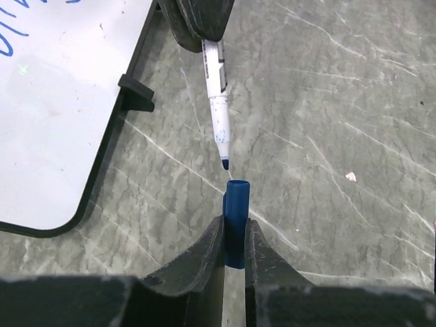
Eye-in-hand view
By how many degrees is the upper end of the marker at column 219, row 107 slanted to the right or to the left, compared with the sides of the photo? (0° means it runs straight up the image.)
6° left

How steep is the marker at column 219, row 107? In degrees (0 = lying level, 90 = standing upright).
39°

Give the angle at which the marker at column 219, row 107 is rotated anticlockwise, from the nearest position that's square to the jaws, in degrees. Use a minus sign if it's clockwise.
7

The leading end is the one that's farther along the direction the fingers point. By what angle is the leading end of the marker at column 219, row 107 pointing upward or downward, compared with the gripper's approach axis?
53° up

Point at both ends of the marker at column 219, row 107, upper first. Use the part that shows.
column 212, row 39 and column 226, row 169

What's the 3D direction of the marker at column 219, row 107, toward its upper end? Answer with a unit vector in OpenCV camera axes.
(-0.11, -0.99, -0.13)

